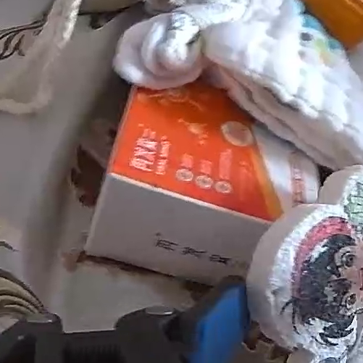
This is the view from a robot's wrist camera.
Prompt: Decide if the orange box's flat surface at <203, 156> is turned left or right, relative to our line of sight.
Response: right

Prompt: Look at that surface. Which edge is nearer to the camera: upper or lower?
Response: lower

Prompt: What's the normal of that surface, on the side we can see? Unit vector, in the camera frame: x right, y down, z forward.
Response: [0.30, -0.62, -0.73]

